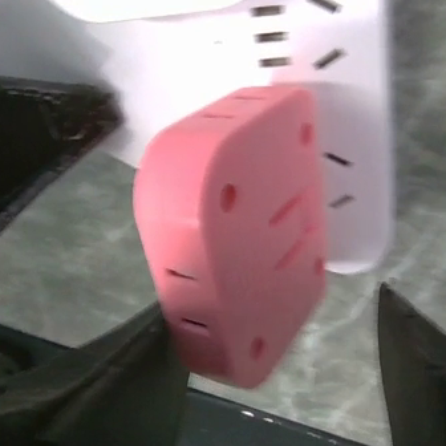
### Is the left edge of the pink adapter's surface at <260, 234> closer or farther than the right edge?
closer

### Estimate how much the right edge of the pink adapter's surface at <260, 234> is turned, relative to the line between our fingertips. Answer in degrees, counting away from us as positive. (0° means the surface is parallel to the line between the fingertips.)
63

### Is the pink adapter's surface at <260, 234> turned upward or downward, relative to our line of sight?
down

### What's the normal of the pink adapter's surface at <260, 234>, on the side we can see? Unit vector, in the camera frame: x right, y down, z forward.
x=0.81, y=0.15, z=-0.57

